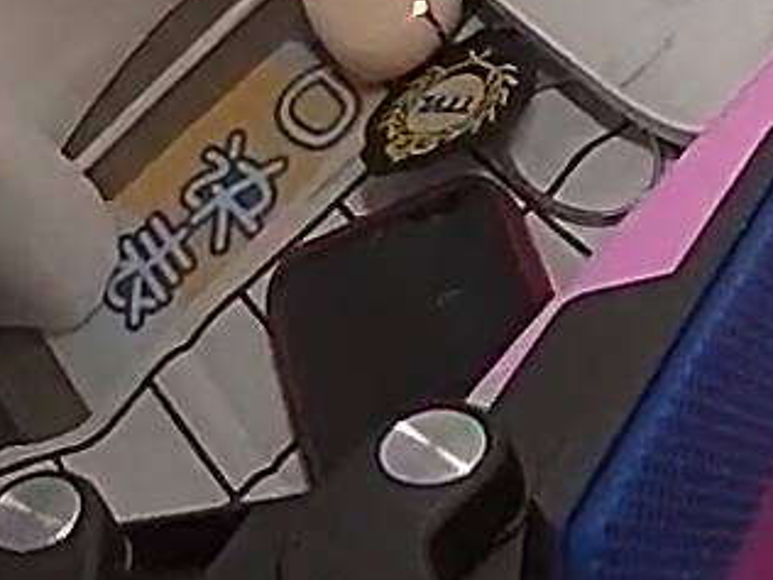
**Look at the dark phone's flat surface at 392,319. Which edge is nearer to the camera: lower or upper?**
lower

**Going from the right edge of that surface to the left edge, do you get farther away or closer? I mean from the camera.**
farther away

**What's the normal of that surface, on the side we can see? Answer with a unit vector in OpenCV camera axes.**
(-0.42, -0.46, -0.78)

